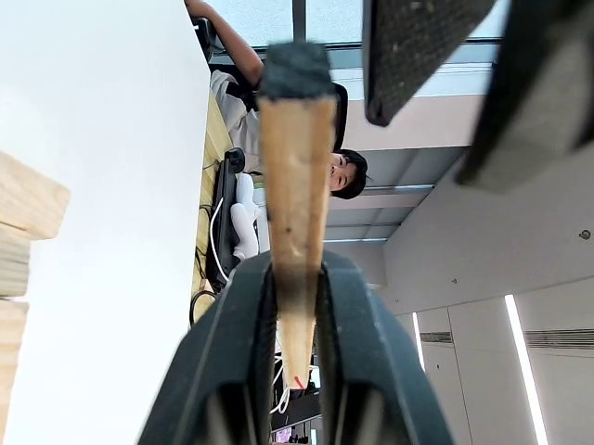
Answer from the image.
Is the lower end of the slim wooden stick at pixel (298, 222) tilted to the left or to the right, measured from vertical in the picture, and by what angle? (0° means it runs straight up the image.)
0 degrees
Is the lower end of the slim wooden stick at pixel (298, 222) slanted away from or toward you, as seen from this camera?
away
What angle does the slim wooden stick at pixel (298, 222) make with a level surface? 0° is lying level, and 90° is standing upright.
2 degrees
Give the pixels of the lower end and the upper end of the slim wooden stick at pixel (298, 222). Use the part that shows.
(297, 388) and (299, 44)
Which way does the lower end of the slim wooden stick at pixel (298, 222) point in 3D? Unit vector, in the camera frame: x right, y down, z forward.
(0.00, 0.80, 0.59)
